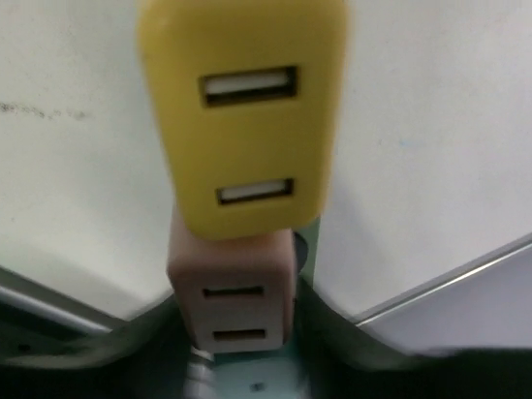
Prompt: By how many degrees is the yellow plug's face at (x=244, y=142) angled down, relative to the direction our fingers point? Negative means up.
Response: 1

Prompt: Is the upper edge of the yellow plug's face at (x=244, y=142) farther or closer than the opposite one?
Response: closer

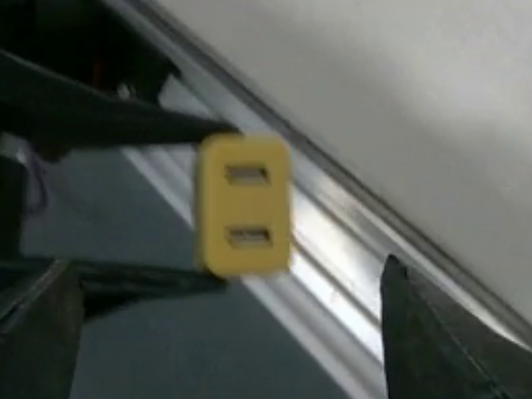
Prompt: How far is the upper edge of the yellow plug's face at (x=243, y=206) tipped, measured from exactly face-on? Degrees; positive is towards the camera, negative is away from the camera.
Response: -5

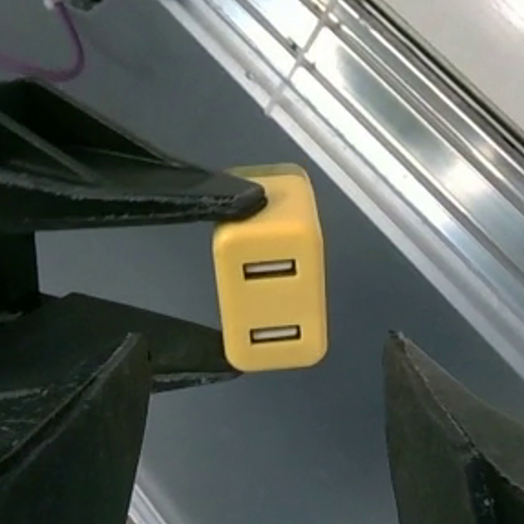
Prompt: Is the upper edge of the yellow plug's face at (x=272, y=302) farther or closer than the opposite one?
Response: closer

